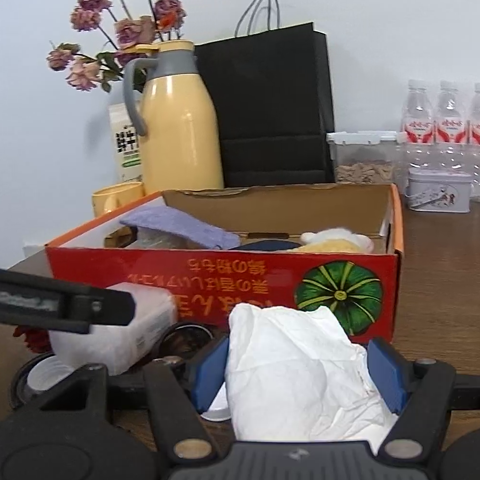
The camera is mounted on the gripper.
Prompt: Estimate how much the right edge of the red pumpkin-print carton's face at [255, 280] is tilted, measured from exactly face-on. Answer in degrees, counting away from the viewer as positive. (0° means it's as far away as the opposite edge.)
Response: -22

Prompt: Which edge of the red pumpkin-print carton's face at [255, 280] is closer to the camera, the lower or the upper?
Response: upper

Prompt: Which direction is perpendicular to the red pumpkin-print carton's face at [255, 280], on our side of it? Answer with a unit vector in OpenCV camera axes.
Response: [-0.36, 0.37, -0.85]

